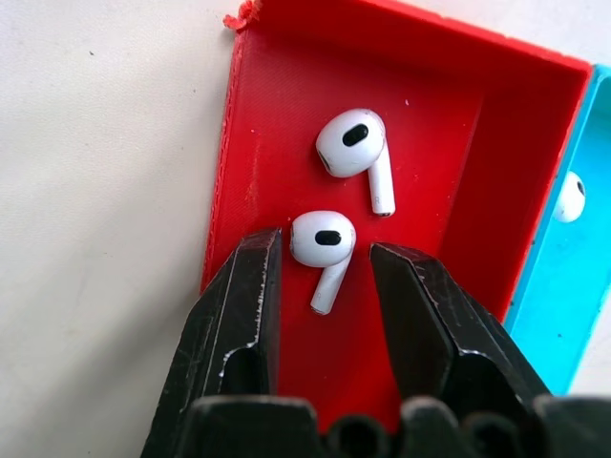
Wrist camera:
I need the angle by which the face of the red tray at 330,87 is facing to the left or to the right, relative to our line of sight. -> To the right by 15°.
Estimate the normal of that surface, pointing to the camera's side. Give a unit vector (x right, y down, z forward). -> [0.20, 0.28, -0.94]
